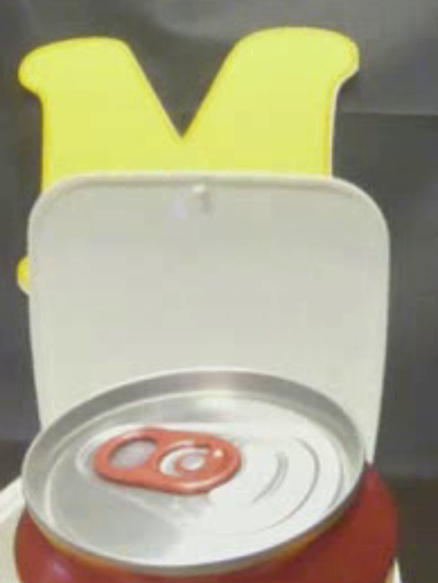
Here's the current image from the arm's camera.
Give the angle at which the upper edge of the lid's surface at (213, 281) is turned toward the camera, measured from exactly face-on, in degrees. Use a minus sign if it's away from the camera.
11
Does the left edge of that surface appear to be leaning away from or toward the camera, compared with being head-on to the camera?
Away.
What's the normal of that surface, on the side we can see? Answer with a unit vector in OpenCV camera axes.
(-0.18, 0.20, -0.96)
